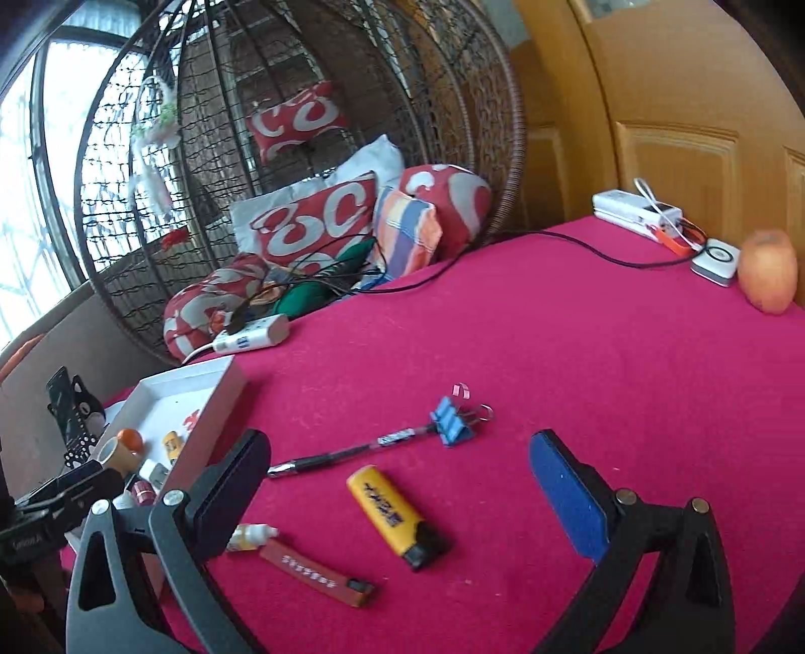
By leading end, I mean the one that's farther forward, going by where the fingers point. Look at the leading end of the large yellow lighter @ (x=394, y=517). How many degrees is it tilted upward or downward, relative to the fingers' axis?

Up by 7°

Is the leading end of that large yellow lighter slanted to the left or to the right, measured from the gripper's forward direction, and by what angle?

Left by 33°

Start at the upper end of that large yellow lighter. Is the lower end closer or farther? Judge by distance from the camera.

Closer

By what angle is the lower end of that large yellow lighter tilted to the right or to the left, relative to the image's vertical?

Right by 39°

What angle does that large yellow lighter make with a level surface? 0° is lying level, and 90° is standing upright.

1°

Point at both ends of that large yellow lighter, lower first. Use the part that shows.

(x=432, y=561) and (x=357, y=470)

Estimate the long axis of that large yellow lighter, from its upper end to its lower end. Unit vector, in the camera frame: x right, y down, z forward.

x=0.55, y=0.28, z=-0.79

